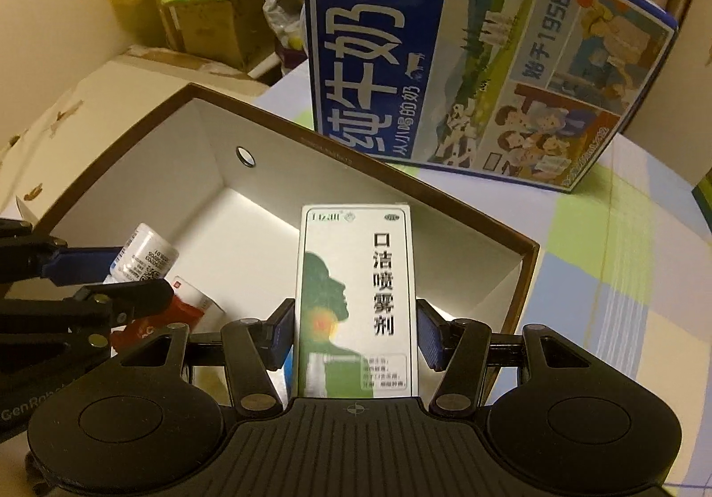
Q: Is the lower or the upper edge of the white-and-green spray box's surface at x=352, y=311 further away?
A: upper
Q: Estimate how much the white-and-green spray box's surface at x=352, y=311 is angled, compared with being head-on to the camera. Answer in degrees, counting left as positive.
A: 3
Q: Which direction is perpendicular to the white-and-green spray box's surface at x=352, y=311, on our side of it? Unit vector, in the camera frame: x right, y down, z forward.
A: [-0.05, -0.40, -0.91]
